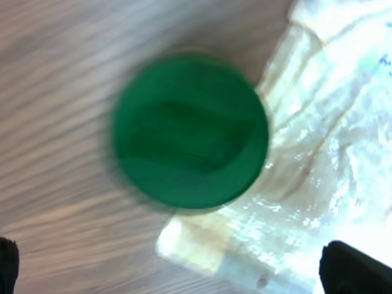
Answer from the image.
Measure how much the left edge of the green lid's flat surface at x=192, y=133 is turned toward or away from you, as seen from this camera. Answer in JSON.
{"direction": "none", "degrees": 0}

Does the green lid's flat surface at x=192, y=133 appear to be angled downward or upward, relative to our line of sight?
down

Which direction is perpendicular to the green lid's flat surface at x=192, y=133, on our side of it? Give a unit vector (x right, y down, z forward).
(0.01, 0.32, -0.95)

